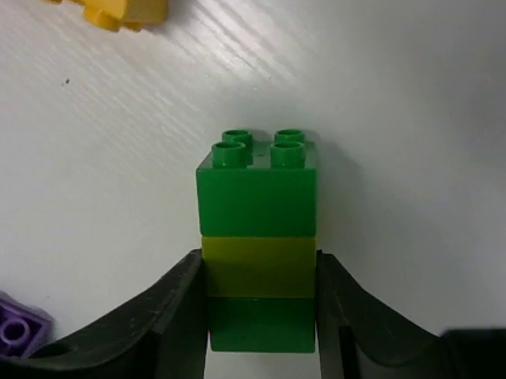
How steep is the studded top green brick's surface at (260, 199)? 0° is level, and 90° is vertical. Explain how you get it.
Normal (right, down, forward): [-0.10, 0.35, -0.93]
Up: [-0.14, 0.32, -0.94]
Result: 2 degrees
